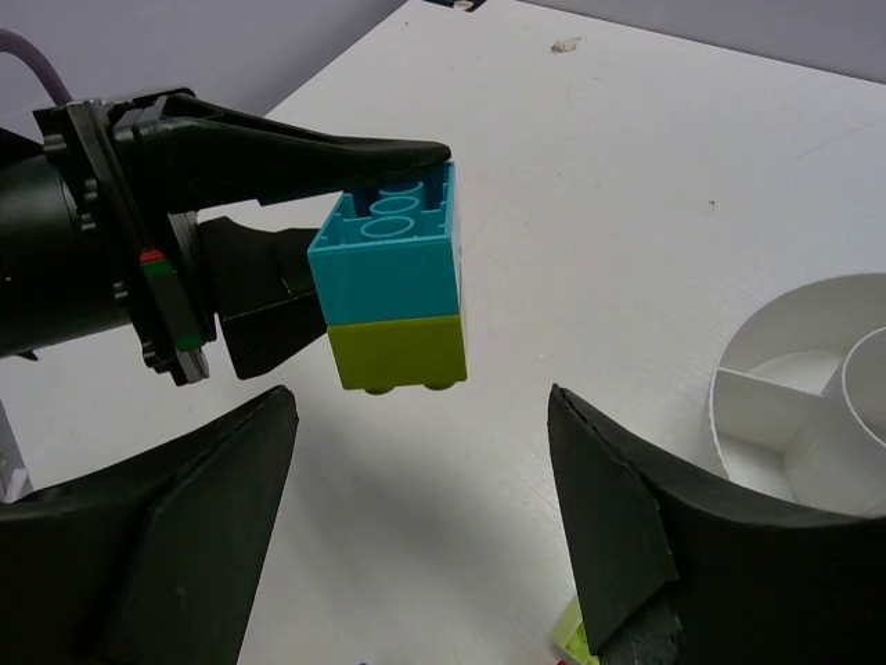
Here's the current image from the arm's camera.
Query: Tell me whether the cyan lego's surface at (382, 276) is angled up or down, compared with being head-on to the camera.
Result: down
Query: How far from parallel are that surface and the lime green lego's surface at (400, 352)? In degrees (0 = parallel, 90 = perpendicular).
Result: 1°
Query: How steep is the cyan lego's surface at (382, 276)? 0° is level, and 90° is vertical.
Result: 63°
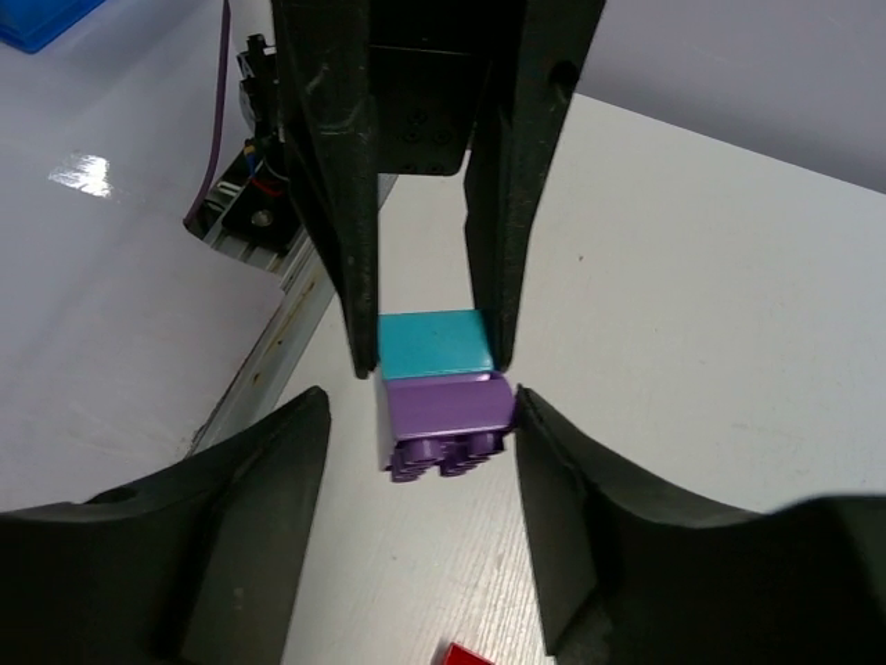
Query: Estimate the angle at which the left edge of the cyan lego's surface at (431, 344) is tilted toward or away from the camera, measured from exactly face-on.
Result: 9° toward the camera
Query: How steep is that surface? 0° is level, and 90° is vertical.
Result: 3°
